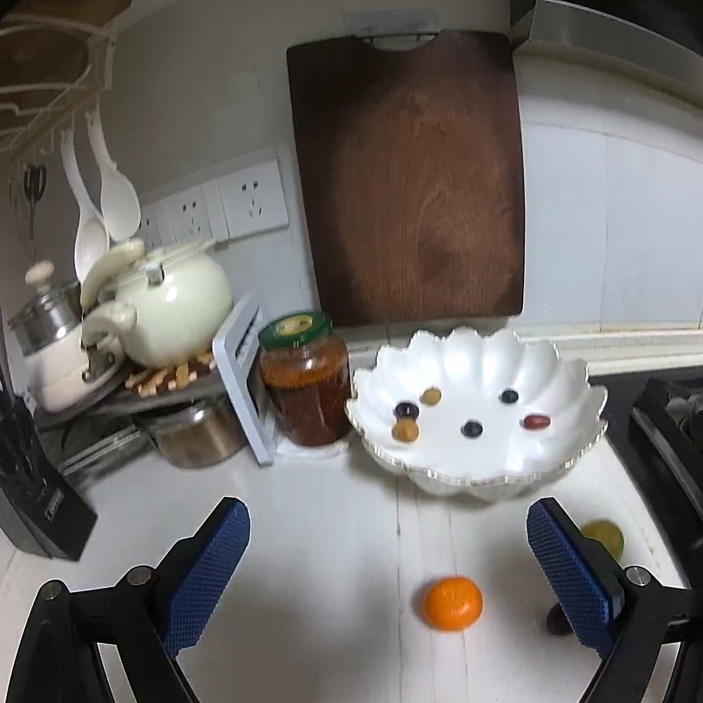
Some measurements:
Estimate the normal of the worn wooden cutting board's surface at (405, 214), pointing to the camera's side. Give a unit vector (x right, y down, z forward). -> [-0.10, 0.45, -0.89]
